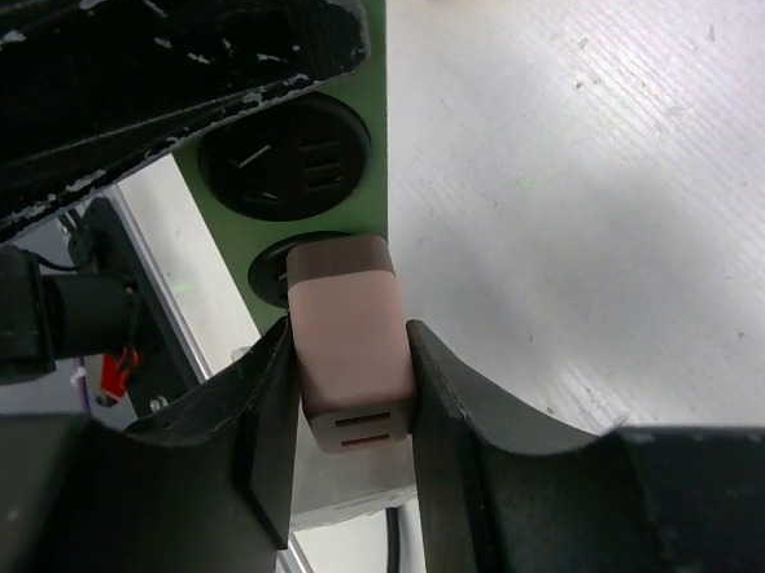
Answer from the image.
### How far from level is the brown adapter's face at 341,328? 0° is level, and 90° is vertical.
37°

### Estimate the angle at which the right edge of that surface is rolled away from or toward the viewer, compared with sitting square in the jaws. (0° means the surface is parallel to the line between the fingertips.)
toward by 4°

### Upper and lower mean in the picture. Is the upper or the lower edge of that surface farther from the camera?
upper

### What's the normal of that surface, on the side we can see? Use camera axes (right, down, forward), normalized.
x=-0.02, y=-0.34, z=-0.94

